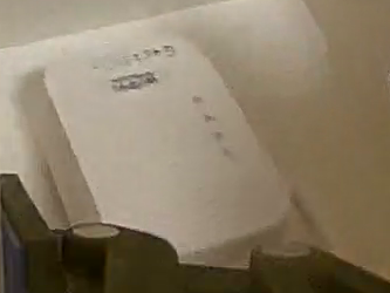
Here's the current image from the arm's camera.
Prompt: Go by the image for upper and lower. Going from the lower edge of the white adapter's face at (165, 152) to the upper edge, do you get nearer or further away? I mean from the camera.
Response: Further away

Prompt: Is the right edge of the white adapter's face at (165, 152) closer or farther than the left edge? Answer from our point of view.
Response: Farther

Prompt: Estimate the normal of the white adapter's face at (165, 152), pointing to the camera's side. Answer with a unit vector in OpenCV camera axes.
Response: [0.14, -0.64, -0.75]

